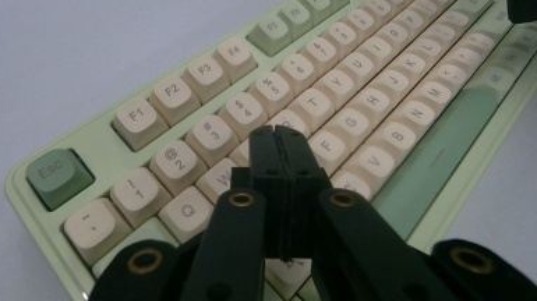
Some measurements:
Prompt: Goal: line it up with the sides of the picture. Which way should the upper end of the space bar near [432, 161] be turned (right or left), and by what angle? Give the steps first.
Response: Ends: upper [486, 90]; lower [384, 225]
Result: Turn it 37 degrees left

